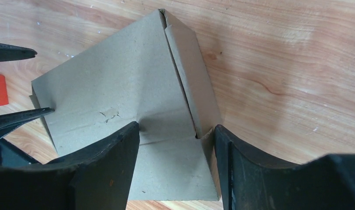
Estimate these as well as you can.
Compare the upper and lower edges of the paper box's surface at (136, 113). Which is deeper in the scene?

The lower edge.

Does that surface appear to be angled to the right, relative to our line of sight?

No.

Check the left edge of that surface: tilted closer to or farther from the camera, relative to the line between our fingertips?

Farther from the camera.

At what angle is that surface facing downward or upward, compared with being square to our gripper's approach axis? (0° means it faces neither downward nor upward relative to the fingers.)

Upward by 39°.

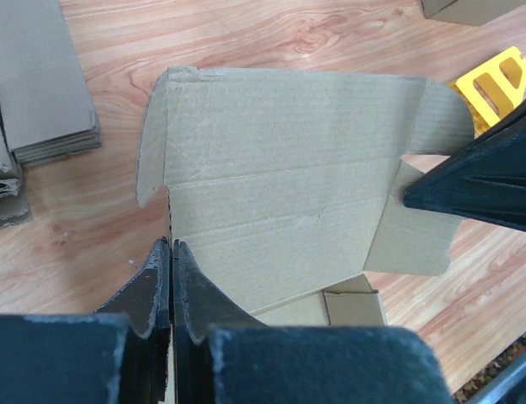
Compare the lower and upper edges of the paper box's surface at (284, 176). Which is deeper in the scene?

The lower edge.

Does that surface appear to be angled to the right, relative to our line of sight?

Yes.

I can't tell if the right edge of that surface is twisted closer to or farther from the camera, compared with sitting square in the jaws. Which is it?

Farther from the camera.

